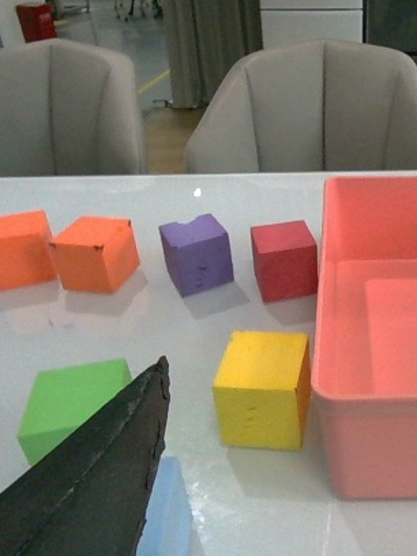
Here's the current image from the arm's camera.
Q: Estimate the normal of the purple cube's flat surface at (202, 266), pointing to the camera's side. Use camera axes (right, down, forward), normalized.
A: x=0.31, y=0.49, z=-0.82
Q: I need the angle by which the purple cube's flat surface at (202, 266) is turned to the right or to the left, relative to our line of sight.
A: 20° right
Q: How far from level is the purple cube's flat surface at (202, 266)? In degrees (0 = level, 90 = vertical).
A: 89°
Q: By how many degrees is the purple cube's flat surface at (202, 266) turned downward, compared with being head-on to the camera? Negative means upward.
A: 30
